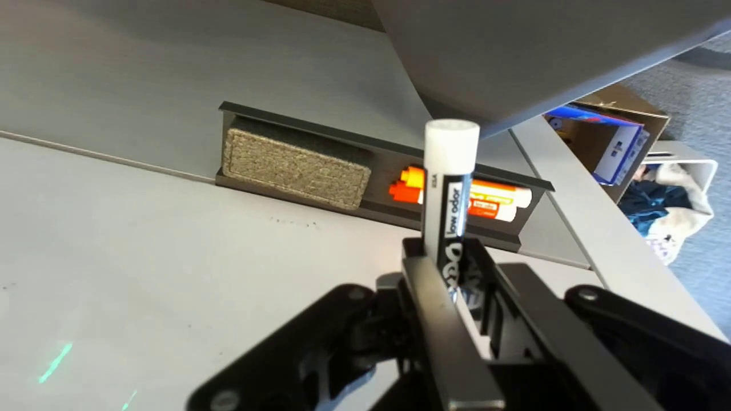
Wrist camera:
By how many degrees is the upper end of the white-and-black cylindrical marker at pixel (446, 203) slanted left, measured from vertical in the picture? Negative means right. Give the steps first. Ends: upper (450, 119); lower (441, 286)
Result: -3
